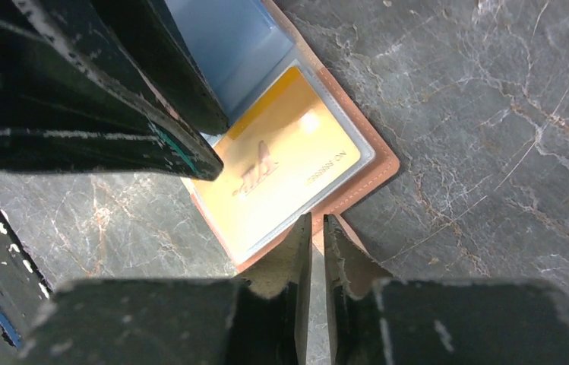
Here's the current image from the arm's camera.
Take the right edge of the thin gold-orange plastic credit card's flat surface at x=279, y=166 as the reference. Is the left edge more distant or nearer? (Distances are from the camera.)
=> More distant.
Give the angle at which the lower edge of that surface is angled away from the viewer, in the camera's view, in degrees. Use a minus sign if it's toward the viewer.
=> 6
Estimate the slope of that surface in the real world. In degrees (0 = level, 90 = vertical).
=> 4 degrees.
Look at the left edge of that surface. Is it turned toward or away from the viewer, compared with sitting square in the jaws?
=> Away.
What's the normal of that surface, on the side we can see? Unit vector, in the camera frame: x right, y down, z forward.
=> [-0.39, 0.14, -0.91]
